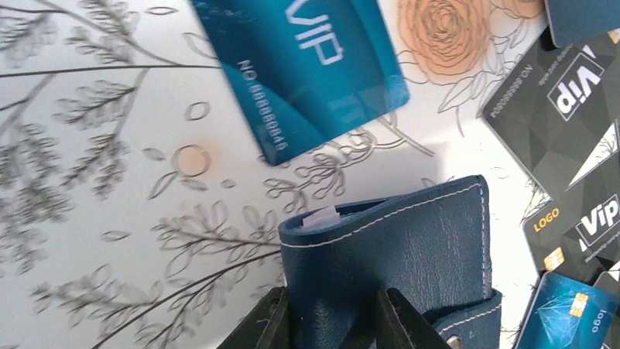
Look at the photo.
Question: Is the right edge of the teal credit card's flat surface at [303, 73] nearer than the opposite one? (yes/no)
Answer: no

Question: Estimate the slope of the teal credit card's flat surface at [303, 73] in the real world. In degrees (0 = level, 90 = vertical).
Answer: 0 degrees

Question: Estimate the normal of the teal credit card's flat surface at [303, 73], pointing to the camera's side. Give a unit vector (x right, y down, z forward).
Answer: (0.29, 0.09, -0.95)

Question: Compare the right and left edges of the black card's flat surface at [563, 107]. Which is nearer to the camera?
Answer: left

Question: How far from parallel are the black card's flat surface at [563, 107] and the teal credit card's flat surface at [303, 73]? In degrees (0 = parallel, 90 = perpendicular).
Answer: 3 degrees

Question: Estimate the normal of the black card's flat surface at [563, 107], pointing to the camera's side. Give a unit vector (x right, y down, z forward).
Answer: (0.25, 0.05, -0.97)

